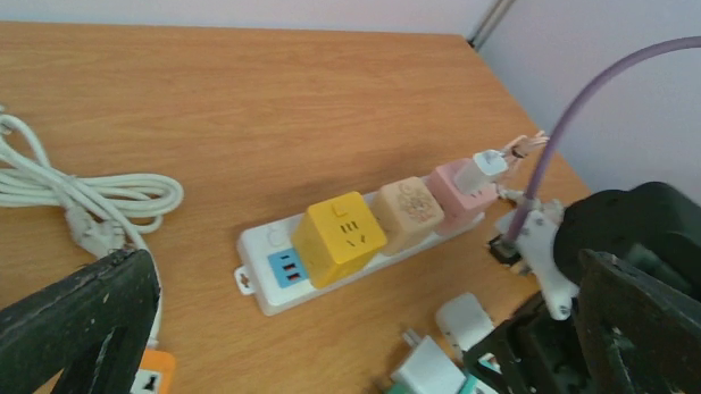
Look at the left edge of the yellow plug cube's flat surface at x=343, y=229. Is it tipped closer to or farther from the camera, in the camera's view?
Closer.

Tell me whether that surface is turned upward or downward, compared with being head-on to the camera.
Up.

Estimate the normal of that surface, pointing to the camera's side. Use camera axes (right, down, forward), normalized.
[0.37, -0.49, -0.79]

